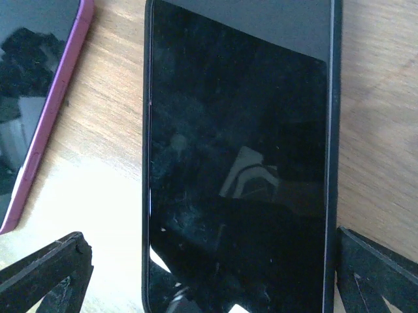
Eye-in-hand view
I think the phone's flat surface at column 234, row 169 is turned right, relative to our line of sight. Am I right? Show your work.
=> Normal (right, down, forward): [-0.31, 0.03, -0.95]
Result: Nope
